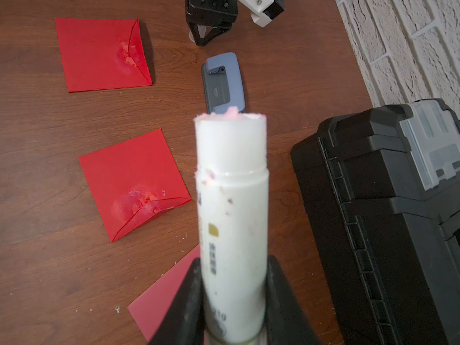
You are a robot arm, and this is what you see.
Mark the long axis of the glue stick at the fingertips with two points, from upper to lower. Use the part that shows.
[228, 107] and [234, 344]
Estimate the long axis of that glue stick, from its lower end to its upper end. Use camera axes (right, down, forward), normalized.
(-0.03, -0.96, -0.28)
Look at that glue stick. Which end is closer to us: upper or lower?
the upper end
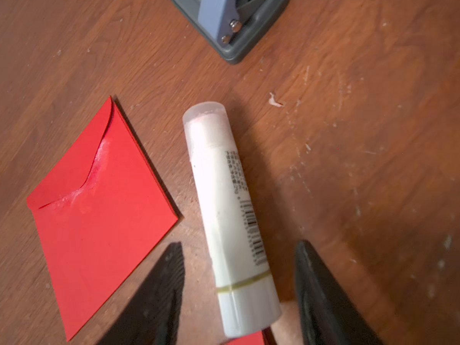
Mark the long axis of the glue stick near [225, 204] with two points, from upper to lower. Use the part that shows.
[201, 103] and [255, 332]
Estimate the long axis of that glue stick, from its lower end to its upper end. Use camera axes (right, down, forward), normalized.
(-0.27, -0.95, 0.15)
